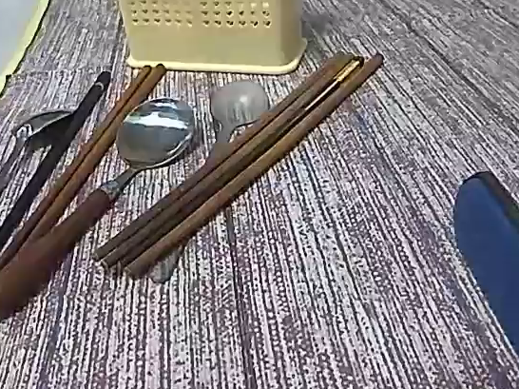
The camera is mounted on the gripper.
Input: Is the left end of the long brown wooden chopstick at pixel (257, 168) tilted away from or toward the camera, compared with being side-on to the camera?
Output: Toward the camera
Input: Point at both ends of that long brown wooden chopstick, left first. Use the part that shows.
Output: (130, 275) and (379, 54)
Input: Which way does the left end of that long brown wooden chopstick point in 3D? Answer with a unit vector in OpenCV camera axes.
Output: x=-0.56, y=0.53, z=-0.64
